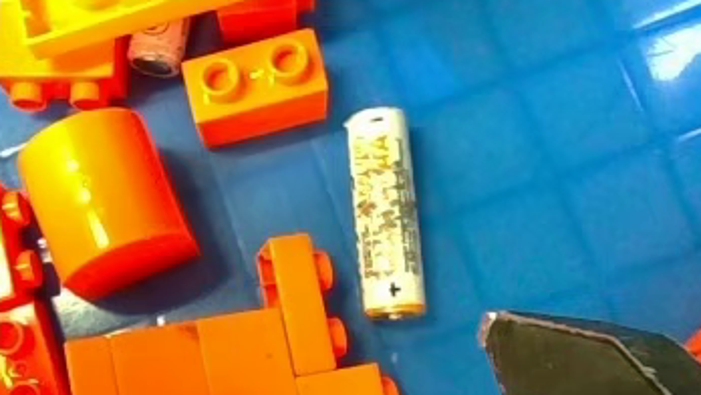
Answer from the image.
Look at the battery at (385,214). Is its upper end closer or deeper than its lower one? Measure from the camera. Deeper
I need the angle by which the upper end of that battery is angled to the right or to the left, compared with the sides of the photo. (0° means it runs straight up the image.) Left by 5 deg
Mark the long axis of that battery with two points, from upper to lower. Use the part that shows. (375,108) and (394,319)
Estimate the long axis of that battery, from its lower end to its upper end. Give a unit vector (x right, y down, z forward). [-0.09, -0.96, 0.27]
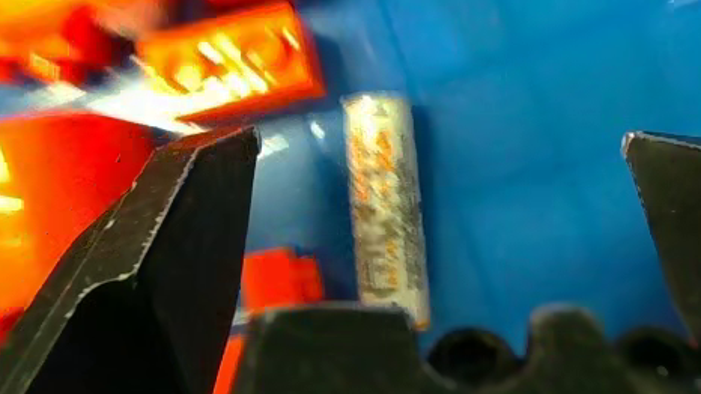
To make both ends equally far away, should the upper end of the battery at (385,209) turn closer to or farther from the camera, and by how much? Turn it farther from the camera by 4 deg
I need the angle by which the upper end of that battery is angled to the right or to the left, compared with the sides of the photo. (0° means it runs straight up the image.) Left by 6 deg
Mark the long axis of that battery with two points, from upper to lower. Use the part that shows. (373,92) and (398,331)
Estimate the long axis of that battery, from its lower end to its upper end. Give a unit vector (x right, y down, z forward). [-0.10, -0.99, -0.04]
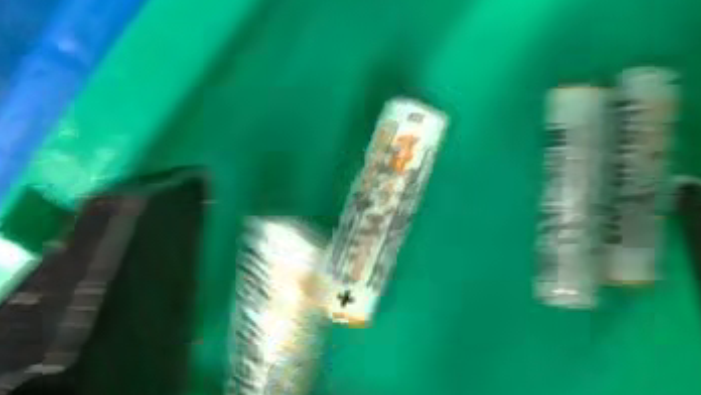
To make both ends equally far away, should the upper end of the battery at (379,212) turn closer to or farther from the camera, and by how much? Turn it closer to the camera by 2 deg
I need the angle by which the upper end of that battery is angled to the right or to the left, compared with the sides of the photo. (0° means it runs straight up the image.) Right by 20 deg
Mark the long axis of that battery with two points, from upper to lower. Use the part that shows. (419,102) and (339,322)
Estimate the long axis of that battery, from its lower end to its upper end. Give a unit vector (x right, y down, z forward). [0.34, -0.94, 0.05]
